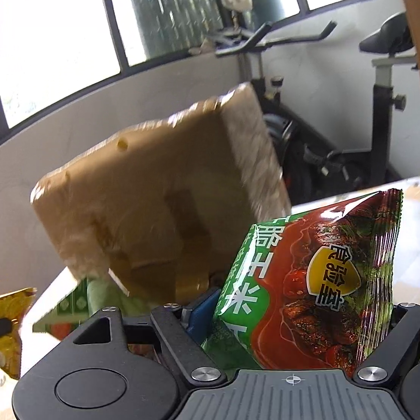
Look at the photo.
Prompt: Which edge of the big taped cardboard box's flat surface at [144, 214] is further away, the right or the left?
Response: The left edge.

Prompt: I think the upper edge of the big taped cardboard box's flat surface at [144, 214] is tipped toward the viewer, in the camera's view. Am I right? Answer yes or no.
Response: Yes.

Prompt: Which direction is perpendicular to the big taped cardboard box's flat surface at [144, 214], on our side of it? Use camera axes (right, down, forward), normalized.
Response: (-0.26, 0.47, -0.84)

